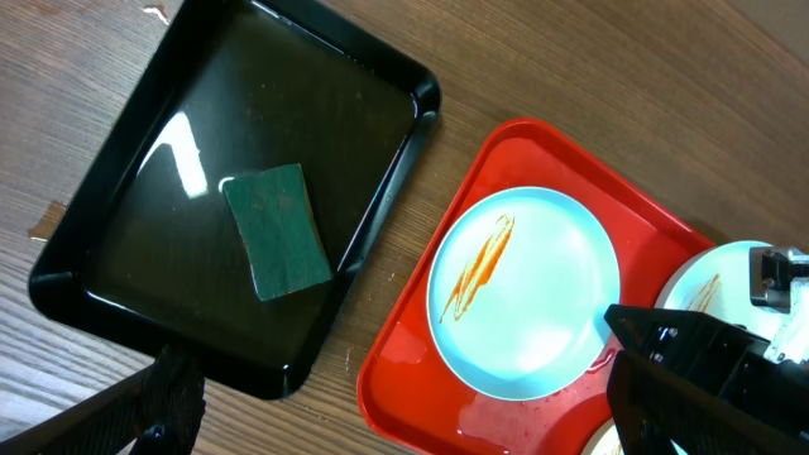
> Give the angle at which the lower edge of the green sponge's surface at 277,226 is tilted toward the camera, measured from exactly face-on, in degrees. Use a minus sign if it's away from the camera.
-4
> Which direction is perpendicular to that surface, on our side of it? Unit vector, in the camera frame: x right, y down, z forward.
[0.18, 0.07, -0.98]
